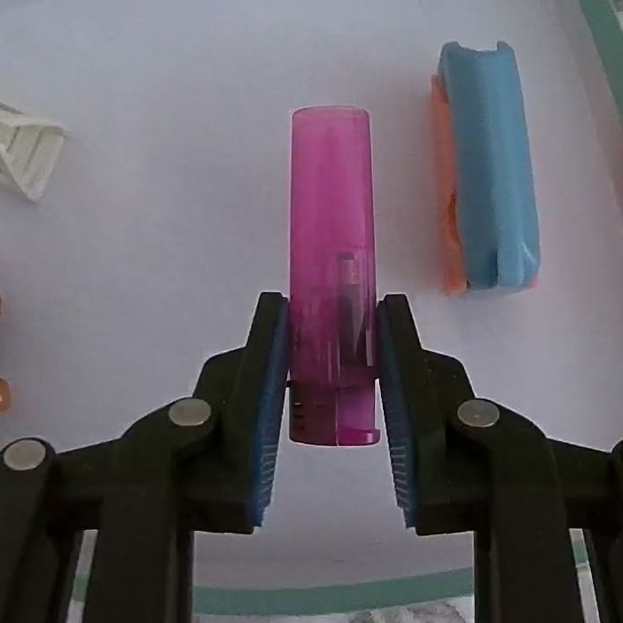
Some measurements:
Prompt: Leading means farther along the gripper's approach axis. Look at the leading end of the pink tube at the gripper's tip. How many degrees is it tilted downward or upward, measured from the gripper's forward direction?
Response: 52 degrees up

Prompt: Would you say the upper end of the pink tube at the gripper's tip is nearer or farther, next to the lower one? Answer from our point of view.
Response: farther

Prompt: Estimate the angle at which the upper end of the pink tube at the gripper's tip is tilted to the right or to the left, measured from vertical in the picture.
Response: 1 degree right

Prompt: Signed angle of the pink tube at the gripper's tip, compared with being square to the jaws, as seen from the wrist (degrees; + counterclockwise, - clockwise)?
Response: -1

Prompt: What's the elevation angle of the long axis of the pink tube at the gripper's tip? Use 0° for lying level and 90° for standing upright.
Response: 6 degrees

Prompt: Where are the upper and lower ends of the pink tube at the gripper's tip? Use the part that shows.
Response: 333,106 and 329,447

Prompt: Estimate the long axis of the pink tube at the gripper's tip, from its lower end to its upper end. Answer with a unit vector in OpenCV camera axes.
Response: [0.02, -0.99, 0.14]

